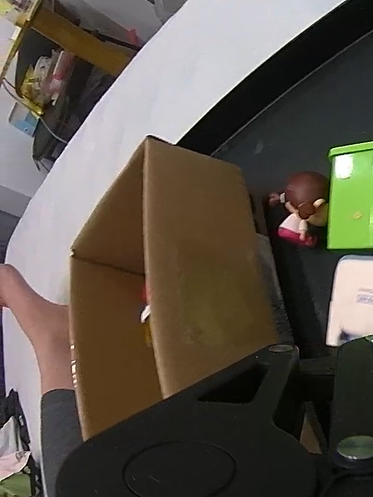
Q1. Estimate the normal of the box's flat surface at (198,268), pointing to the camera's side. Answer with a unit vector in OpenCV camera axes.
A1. (0.42, -0.36, -0.83)

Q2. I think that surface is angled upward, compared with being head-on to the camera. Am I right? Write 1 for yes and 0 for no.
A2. 1

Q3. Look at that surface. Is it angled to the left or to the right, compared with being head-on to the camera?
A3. To the right

